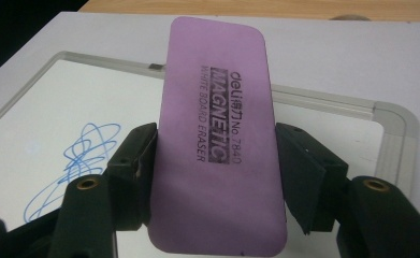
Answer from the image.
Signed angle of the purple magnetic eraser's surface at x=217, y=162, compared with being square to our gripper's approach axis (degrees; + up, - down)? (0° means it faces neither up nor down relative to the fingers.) 37
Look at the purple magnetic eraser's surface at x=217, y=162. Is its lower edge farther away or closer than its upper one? Closer
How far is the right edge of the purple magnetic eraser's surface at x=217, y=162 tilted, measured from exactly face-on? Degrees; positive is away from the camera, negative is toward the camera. 5
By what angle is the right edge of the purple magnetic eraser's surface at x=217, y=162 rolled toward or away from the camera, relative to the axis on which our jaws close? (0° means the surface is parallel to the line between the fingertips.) 2° toward the camera
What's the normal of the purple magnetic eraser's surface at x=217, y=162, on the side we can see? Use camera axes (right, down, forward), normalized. [0.05, -0.33, -0.94]
